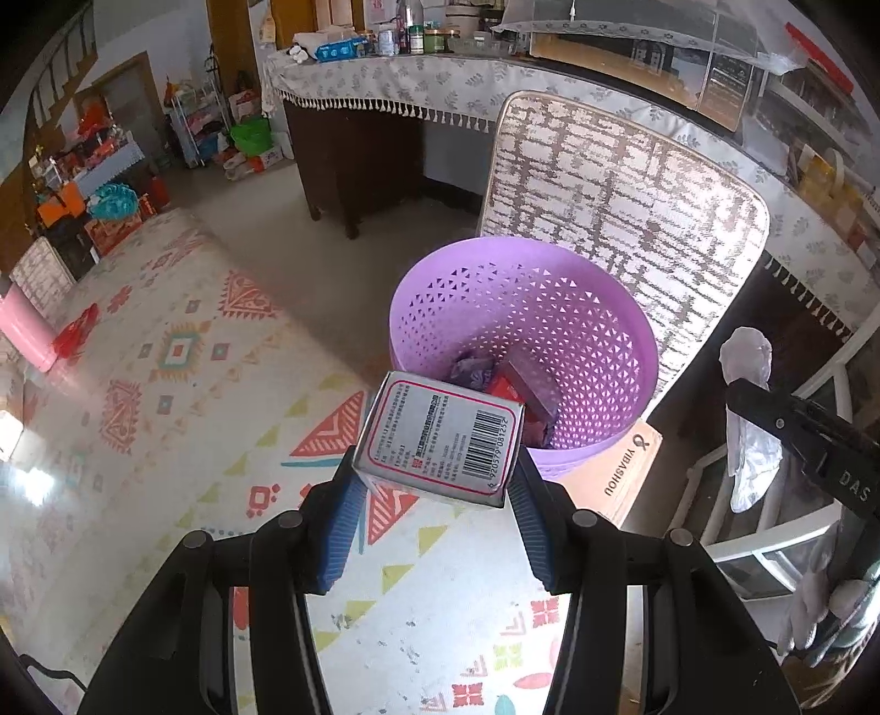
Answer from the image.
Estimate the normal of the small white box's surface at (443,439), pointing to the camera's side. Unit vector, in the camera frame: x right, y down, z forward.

[0.08, -0.43, -0.90]

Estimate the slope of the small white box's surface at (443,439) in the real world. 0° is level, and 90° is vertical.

10°

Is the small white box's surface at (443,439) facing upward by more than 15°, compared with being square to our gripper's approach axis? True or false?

true

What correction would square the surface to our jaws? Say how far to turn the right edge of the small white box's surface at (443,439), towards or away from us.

turn it towards us by 3°

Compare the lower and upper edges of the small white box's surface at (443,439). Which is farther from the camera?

the upper edge

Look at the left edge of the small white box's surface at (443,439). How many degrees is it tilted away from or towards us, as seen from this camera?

towards us by 5°

